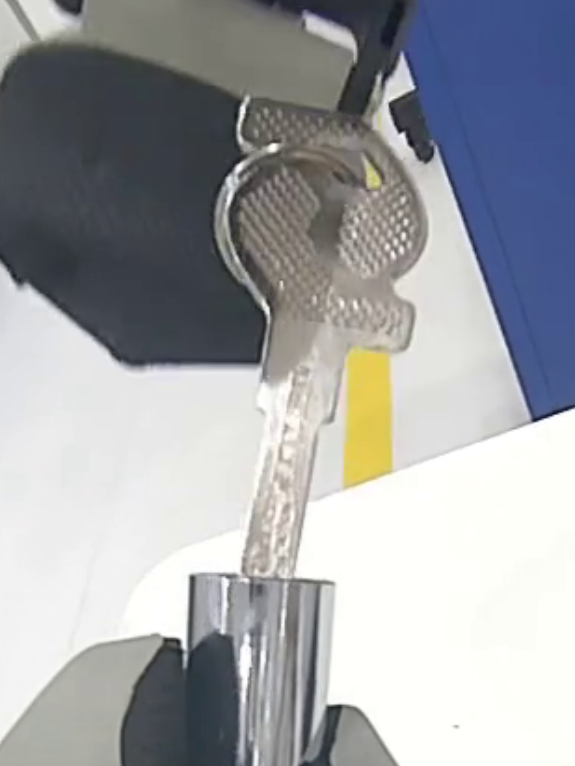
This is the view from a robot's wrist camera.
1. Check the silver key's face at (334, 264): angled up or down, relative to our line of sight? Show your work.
Normal (right, down, forward): (0.25, -0.09, -0.96)
Result: Up
